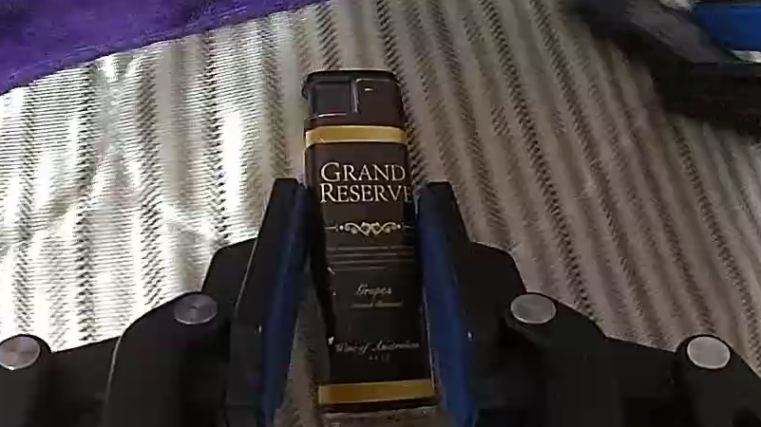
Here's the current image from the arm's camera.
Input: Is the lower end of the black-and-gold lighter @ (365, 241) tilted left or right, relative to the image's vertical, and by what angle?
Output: 4 degrees right.
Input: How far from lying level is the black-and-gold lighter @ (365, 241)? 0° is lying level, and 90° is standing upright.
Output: 0 degrees.
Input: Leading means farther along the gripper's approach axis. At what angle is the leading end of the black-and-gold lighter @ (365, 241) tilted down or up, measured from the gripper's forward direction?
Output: 43 degrees up.
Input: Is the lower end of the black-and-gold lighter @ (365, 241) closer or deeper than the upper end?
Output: Closer.
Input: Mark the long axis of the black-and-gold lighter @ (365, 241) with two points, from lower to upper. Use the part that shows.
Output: (377, 411) and (353, 69)
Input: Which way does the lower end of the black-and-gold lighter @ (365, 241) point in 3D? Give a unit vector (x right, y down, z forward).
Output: [0.08, 0.96, -0.27]
